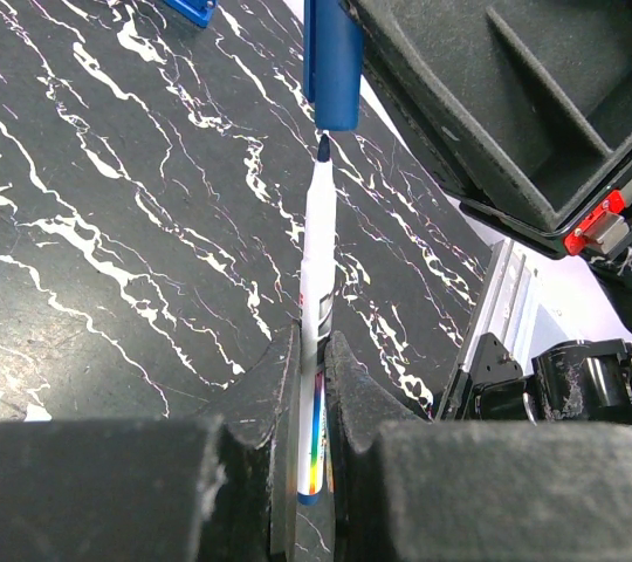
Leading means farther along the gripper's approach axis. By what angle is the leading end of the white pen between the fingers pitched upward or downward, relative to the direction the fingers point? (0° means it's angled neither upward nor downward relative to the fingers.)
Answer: 57 deg up
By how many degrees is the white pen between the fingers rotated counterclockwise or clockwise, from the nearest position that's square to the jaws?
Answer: 3 deg CW
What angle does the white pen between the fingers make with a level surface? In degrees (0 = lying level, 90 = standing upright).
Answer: 36 deg
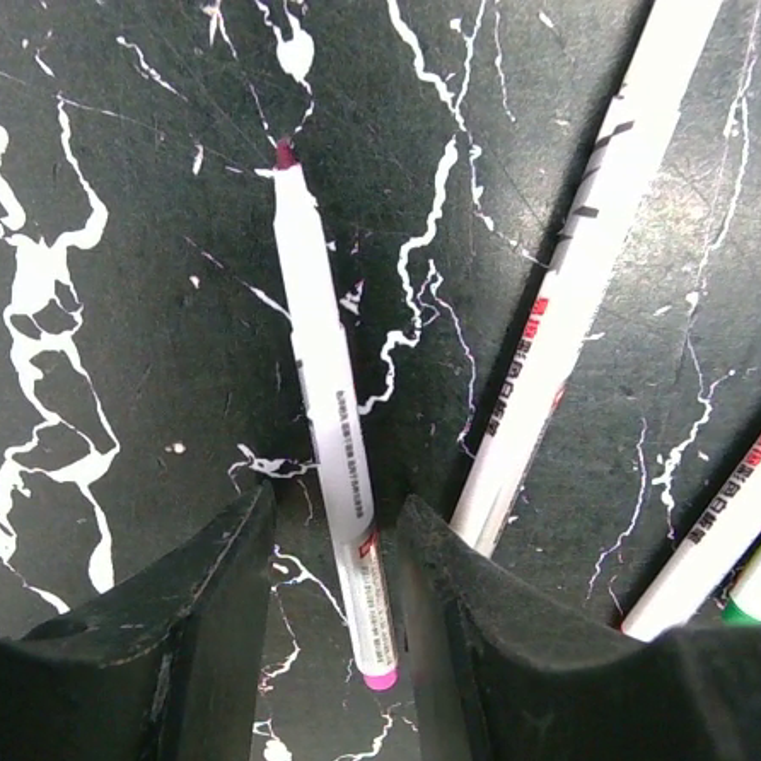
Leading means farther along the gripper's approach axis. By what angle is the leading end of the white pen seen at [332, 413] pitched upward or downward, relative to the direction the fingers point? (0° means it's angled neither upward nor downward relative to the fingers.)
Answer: 69 deg up
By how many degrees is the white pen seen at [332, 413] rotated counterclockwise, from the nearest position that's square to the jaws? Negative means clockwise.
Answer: 9
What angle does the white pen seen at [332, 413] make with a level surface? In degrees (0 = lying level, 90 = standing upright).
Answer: 3 deg
